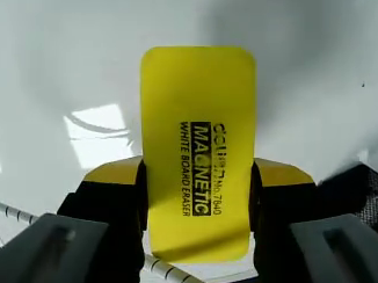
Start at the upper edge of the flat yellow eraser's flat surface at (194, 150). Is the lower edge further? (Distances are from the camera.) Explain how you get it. Normal (right, down, forward): x=-0.03, y=0.22, z=-0.97
Result: Yes
